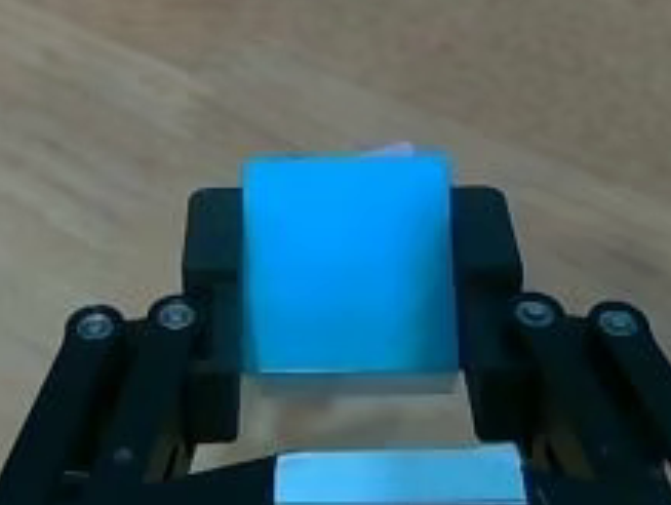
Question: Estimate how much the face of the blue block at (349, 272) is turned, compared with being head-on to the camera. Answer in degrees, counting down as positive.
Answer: -17

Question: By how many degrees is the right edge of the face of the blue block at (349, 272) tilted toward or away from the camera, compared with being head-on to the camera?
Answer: Toward the camera by 1 degree

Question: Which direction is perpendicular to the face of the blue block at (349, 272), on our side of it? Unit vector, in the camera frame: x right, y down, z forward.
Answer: [-0.04, -0.30, -0.95]

